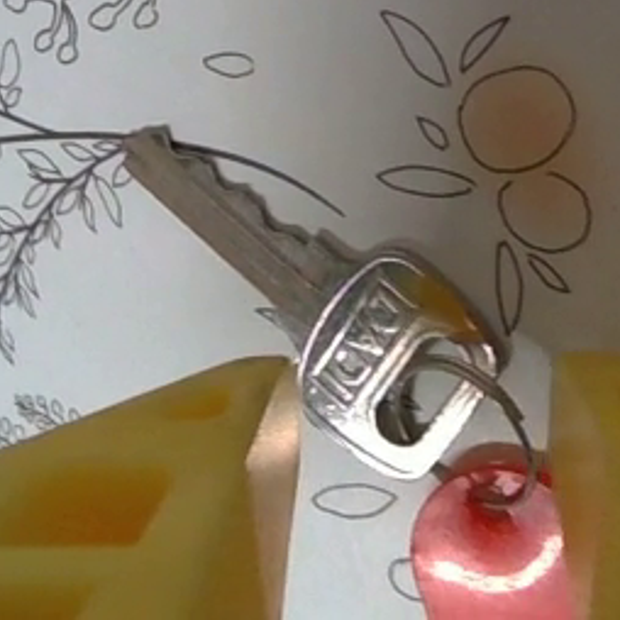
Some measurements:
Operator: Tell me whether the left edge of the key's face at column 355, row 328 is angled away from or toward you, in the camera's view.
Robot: Away
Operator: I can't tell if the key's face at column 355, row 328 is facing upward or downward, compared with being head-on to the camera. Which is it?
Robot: Down
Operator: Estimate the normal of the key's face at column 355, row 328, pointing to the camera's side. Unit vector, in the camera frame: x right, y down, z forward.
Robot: x=-0.52, y=0.35, z=-0.78
